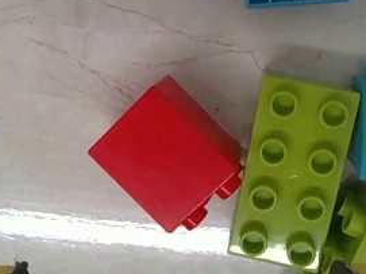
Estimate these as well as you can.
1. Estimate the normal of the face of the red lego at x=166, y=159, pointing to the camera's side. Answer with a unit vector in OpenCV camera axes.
[-0.14, 0.23, -0.96]
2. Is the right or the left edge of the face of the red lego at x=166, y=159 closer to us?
Right
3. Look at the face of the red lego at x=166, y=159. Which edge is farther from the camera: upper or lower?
Lower
